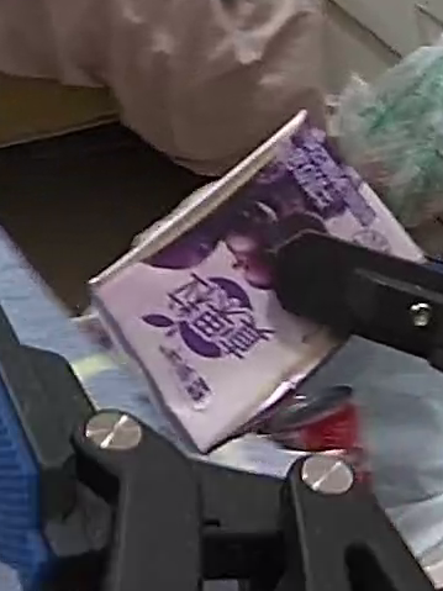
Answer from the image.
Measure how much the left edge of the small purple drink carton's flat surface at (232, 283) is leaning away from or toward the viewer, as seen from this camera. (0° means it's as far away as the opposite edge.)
7° toward the viewer
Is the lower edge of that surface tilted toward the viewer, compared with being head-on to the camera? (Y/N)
Y
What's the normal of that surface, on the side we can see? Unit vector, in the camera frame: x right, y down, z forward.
(0.11, -0.19, -0.98)
